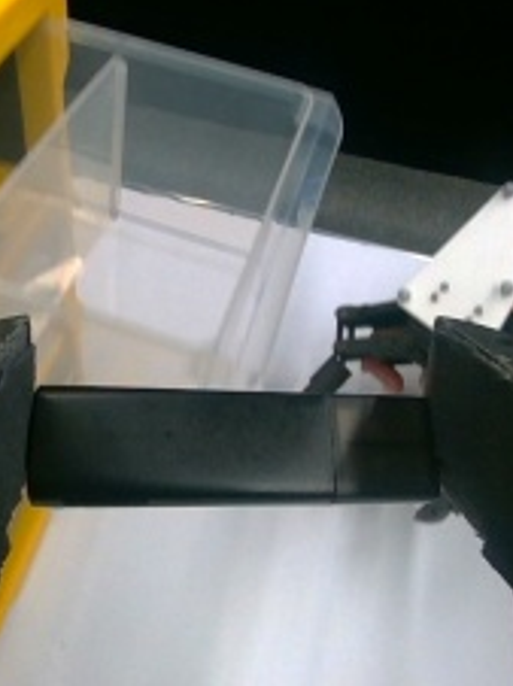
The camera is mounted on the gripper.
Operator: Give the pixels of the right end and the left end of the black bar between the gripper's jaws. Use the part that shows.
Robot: (436, 454) and (30, 444)
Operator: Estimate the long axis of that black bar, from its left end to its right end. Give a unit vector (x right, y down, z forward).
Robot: (0.99, 0.02, 0.13)
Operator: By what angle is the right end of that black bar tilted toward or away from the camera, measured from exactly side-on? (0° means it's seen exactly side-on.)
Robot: 6 degrees away
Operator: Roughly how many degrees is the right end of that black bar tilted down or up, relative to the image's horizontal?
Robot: 1 degree down
